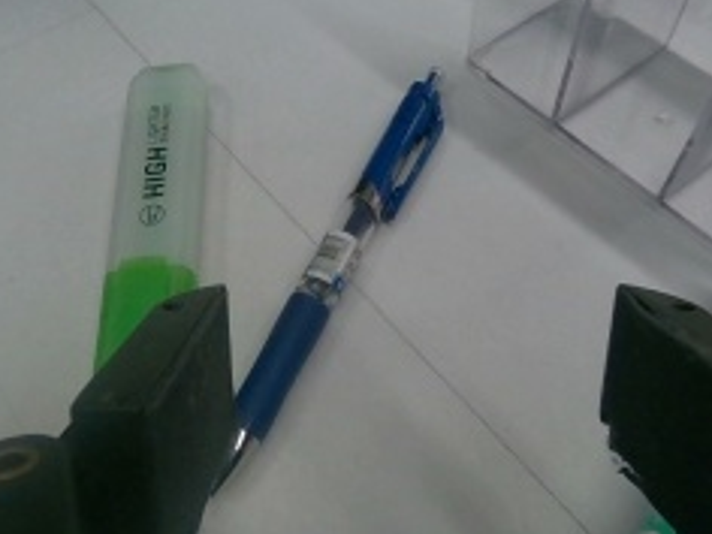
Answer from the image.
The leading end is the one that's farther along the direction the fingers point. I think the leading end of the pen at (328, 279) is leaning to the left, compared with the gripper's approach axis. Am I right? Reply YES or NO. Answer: NO
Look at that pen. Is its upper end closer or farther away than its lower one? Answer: farther away
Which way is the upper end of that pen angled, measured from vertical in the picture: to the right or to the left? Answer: right
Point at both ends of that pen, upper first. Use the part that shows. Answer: (446, 75) and (209, 483)
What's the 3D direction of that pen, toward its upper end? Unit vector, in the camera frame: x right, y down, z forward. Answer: (0.43, -0.76, 0.49)
